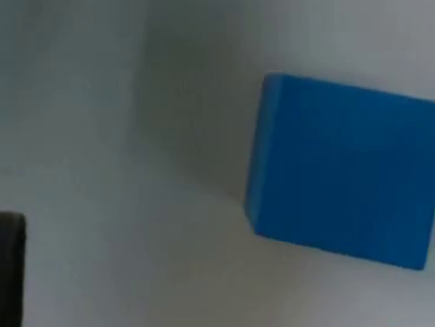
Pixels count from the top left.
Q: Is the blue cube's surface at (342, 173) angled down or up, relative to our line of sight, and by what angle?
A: down by 5 deg
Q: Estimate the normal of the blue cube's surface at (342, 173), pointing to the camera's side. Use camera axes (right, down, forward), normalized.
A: [0.01, 0.09, -1.00]
